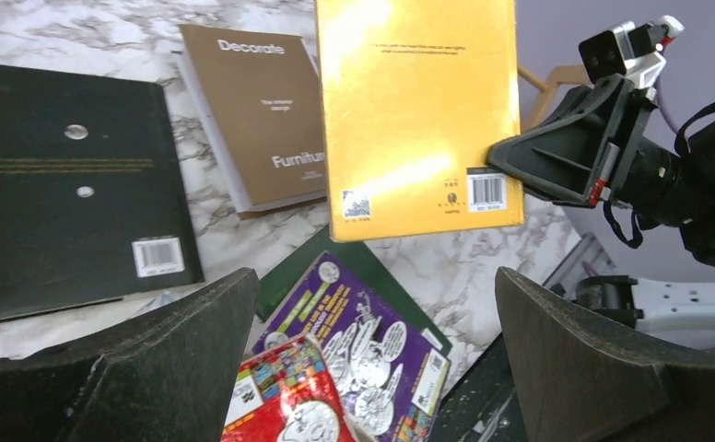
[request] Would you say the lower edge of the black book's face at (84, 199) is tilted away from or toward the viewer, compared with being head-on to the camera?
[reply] toward
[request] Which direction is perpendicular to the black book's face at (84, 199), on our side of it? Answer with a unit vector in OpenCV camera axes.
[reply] (0.51, -0.40, -0.77)
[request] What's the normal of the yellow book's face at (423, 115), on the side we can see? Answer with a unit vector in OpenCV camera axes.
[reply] (0.20, 0.03, -0.98)
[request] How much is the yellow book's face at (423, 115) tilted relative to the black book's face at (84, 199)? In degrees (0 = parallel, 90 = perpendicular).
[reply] 33 deg
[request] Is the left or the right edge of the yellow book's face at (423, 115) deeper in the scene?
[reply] right
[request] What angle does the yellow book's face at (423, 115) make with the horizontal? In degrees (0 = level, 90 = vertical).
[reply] 33 deg
